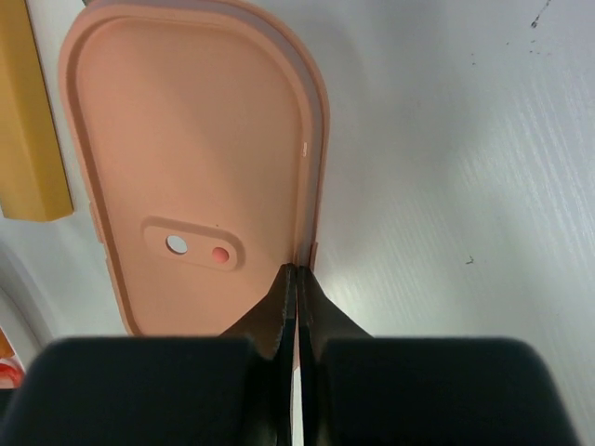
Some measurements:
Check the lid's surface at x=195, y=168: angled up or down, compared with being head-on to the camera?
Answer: Down
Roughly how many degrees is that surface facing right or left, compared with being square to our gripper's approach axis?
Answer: Left by 14°
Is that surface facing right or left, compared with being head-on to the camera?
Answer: Left
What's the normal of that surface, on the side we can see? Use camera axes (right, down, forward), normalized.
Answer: (-0.23, 0.45, -0.87)
